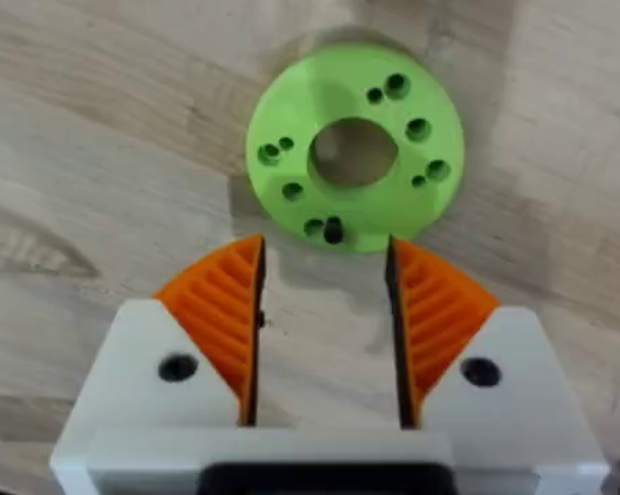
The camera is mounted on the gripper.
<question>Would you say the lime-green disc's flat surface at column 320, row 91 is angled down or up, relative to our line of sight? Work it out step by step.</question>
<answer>Normal (right, down, forward): (-0.09, 0.48, -0.87)
Result: down</answer>
